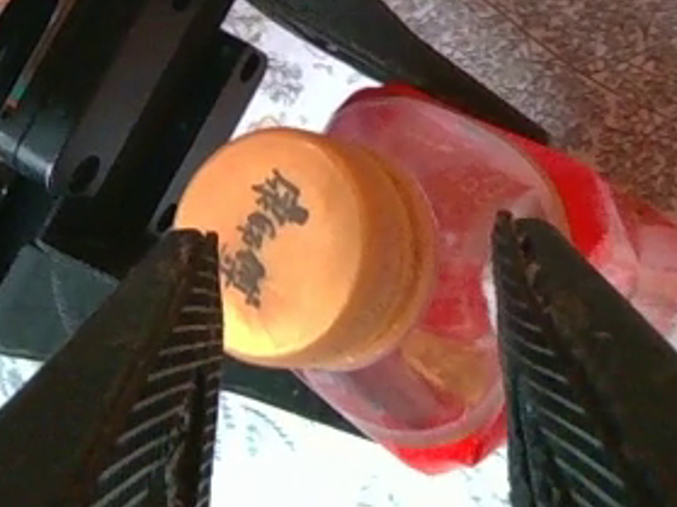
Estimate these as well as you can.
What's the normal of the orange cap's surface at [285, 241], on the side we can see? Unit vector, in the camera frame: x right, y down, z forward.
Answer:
[-0.36, 0.03, -0.93]
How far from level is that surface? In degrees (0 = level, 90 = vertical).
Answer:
4°
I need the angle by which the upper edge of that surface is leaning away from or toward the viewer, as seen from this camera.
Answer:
Toward the viewer by 1°
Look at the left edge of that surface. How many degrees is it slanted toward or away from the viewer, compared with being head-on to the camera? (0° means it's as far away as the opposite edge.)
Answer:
Away from the viewer by 24°
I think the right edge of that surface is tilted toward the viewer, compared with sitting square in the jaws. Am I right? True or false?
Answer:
True
